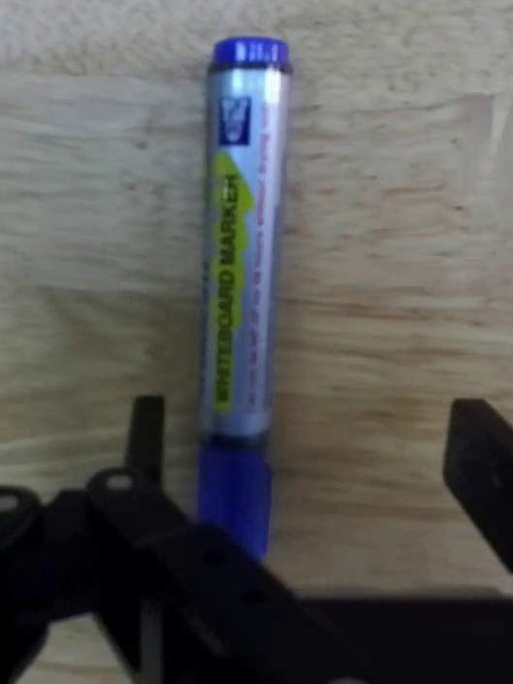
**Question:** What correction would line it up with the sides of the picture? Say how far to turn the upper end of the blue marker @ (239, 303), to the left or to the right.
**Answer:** turn it 2° to the left

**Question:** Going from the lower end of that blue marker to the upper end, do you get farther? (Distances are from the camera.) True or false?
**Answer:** false

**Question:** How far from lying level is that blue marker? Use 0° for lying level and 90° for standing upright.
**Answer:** 1°

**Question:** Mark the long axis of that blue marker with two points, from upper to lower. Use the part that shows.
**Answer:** (249, 37) and (228, 555)

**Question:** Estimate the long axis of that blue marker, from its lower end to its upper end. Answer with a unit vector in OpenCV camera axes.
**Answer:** x=0.05, y=-0.97, z=-0.22

